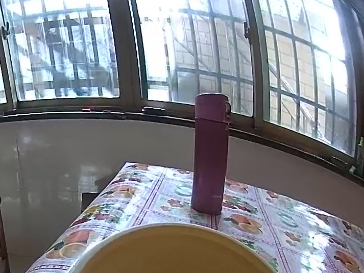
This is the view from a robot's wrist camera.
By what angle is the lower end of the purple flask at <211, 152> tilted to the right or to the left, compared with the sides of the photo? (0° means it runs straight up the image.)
left by 4 deg
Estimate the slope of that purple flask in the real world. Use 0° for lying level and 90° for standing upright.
89 deg
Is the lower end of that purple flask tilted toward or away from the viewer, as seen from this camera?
away
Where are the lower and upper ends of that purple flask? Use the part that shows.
<205, 213> and <212, 92>
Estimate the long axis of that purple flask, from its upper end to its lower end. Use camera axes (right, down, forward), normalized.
x=-0.09, y=0.99, z=0.12
